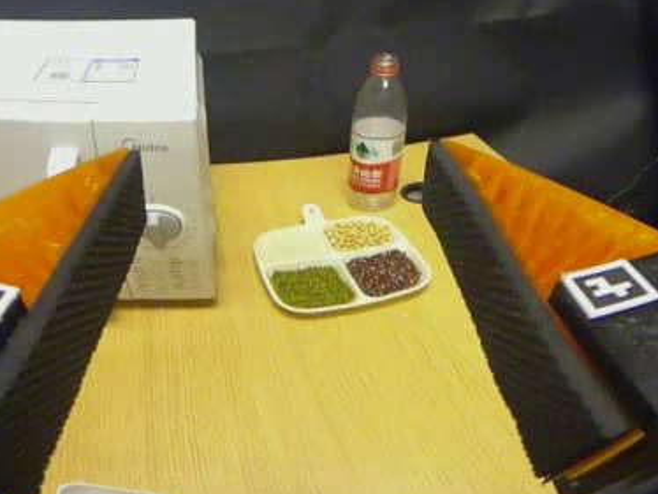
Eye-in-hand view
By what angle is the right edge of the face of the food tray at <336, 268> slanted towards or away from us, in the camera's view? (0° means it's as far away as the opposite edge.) 2 degrees away
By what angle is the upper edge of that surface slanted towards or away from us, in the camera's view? 43 degrees away
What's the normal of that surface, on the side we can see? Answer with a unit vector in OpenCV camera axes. x=0.02, y=-0.72, z=-0.70
